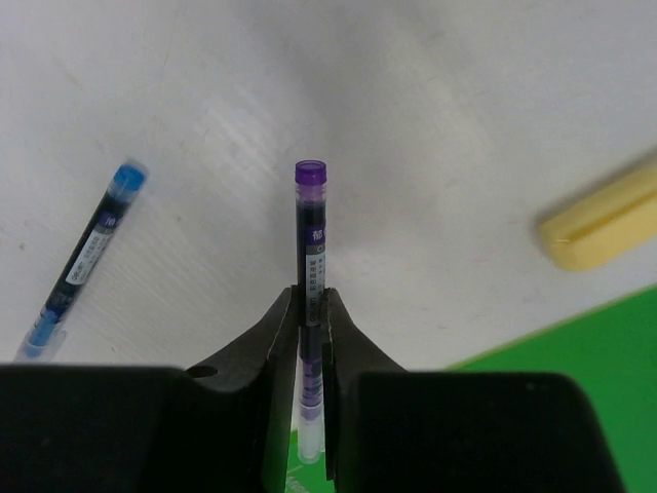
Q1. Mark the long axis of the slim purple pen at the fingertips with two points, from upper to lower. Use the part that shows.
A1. <309, 160> and <312, 462>

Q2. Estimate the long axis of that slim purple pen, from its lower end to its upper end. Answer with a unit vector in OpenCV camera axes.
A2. [0.01, -0.90, -0.44]

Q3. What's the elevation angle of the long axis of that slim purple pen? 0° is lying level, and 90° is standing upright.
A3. 1 degree

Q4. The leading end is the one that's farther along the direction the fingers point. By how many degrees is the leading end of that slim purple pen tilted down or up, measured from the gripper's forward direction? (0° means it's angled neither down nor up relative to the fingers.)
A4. up by 66 degrees

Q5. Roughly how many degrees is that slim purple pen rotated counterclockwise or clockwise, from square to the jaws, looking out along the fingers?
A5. 0 degrees

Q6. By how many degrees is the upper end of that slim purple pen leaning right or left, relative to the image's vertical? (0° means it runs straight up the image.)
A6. 0 degrees

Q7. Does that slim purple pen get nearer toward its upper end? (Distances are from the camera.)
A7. yes

